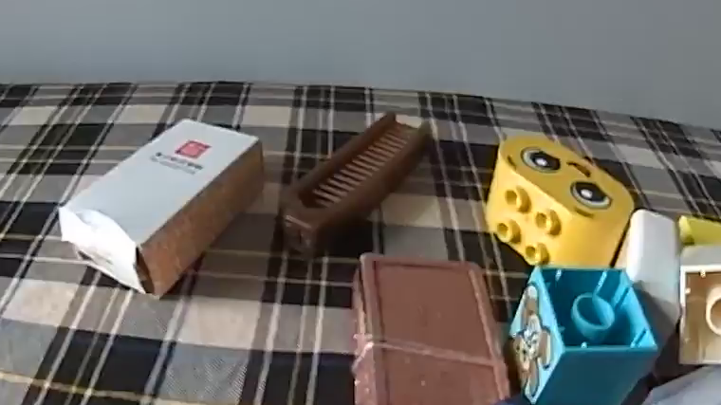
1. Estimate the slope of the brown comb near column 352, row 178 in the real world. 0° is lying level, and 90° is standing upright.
1°
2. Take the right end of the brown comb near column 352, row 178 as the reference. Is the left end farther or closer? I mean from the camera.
closer
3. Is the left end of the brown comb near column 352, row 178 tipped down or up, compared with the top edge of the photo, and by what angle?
40° down
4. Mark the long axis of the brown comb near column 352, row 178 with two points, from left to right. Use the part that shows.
column 283, row 235 and column 421, row 121
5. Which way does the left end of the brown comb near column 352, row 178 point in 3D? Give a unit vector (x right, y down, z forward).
x=-0.52, y=0.46, z=-0.72
